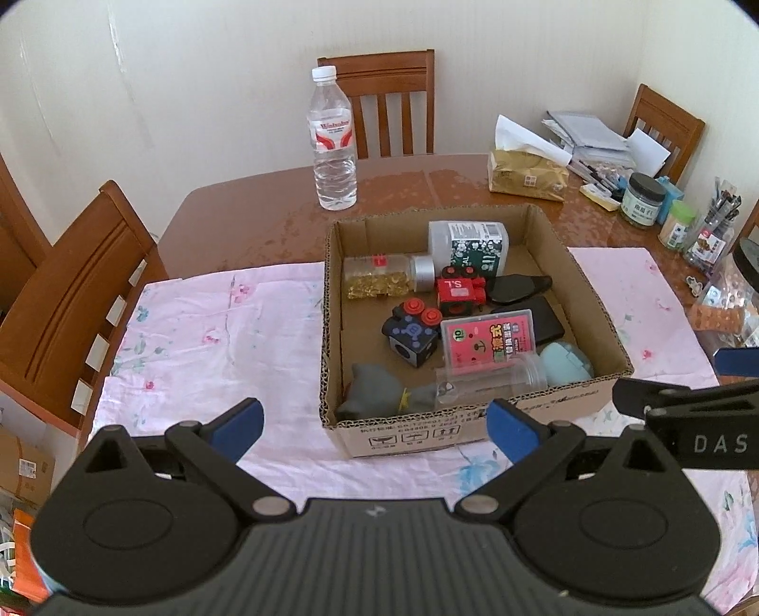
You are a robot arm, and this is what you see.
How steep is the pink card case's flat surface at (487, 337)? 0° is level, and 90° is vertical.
36°
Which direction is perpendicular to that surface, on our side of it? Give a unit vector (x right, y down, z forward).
(0.00, -0.10, -0.99)
